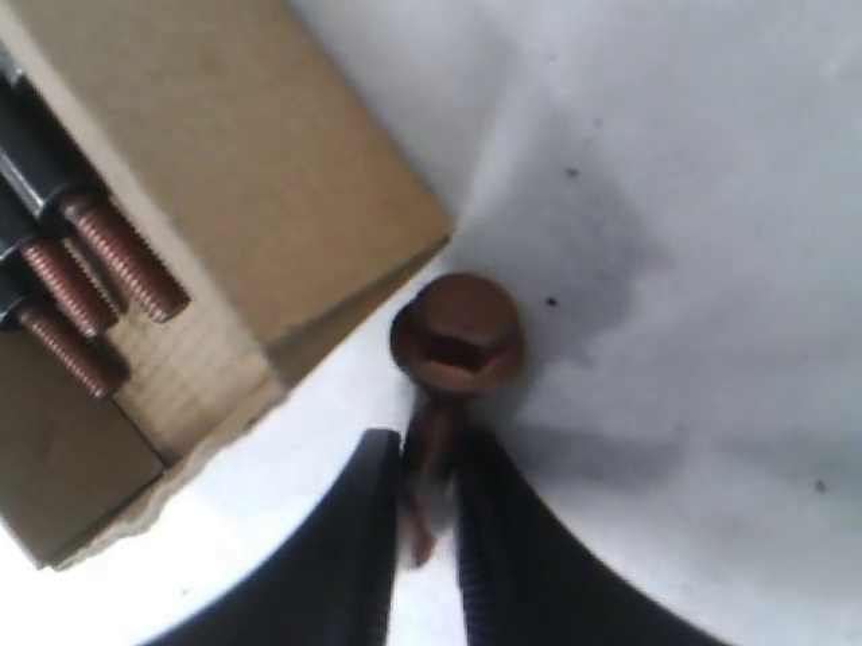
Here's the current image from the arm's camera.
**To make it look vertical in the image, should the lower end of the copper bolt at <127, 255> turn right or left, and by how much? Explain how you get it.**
Ends: lower <175, 316>; upper <76, 191>
Result: Turn it 38° left

